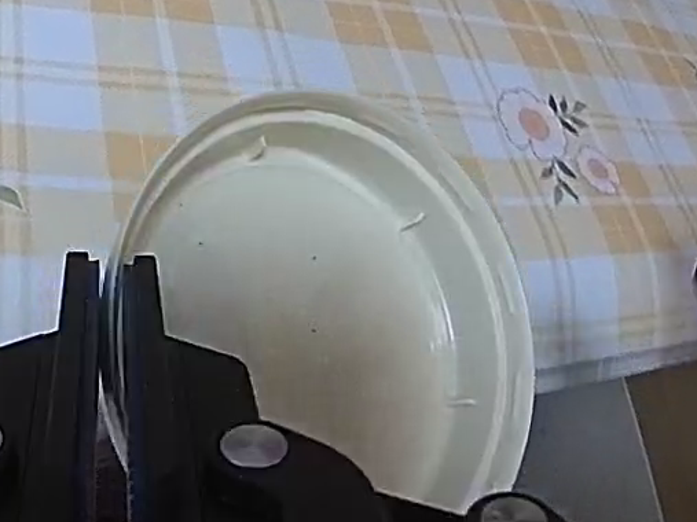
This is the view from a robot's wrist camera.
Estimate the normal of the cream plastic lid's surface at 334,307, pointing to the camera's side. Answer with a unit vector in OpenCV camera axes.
(0.48, -0.26, -0.84)
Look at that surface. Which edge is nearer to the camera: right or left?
the left edge
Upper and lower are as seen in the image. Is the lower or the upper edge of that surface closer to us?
the lower edge
